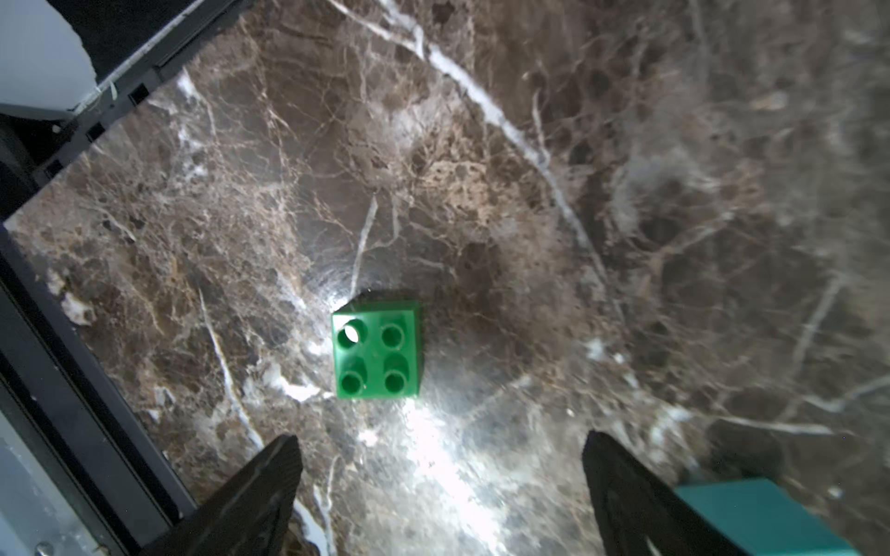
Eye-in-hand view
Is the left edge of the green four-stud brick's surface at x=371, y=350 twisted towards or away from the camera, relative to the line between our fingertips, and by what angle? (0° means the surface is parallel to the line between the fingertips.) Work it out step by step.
Normal (right, down, forward): x=0.05, y=0.02, z=-1.00
Line between the fingertips: x=1.00, y=0.00, z=0.02
Result: 1° towards
